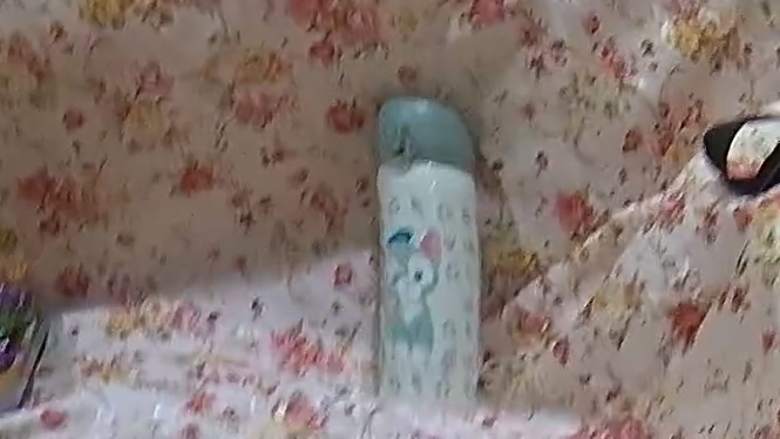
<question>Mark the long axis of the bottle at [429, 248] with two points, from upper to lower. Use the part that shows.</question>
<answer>[416, 95] and [430, 403]</answer>
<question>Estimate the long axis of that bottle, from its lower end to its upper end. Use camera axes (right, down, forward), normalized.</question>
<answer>[0.02, -1.00, 0.09]</answer>
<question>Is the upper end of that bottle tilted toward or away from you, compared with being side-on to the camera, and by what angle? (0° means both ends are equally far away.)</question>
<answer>away by 4 degrees</answer>
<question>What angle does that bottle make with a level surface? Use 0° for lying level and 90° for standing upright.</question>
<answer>71 degrees</answer>
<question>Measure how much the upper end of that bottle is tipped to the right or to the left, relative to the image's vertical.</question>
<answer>left by 3 degrees</answer>
